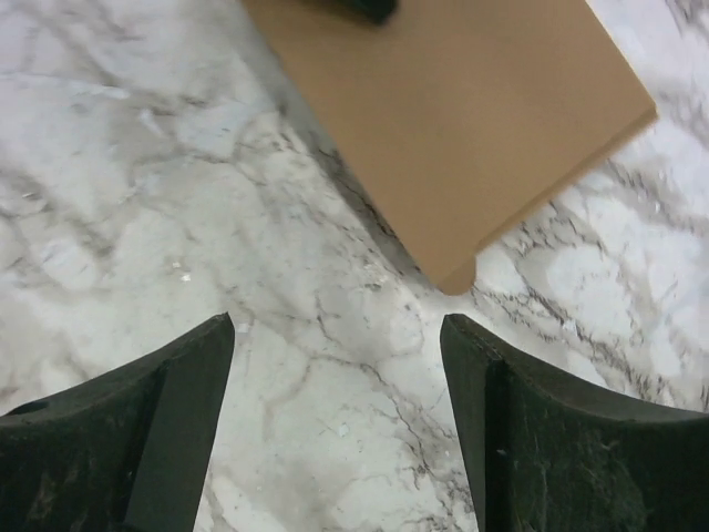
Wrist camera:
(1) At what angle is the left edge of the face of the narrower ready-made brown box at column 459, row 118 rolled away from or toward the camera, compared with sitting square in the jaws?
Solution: 3 degrees toward.
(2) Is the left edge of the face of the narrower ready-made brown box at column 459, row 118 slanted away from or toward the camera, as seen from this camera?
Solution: Toward.
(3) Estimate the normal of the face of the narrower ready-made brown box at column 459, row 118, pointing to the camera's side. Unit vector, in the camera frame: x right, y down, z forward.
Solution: x=0.07, y=0.00, z=-1.00
